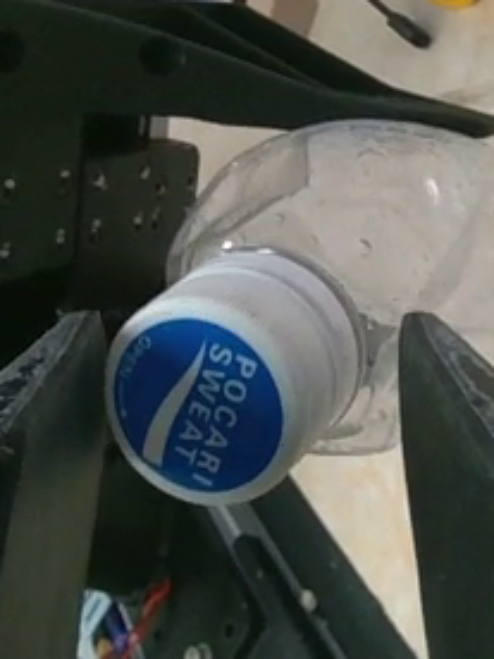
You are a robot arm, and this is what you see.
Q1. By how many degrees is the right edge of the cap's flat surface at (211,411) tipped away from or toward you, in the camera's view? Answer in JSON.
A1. {"direction": "toward", "degrees": 23}

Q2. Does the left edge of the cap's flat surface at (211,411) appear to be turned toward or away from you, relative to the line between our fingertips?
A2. Away.

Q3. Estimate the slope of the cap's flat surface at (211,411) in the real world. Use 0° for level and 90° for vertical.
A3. 46°.

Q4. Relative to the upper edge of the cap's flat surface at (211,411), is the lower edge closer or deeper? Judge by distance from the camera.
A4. Deeper.

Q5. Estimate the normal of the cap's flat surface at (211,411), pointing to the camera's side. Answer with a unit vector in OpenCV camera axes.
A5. x=-0.34, y=0.30, z=-0.89

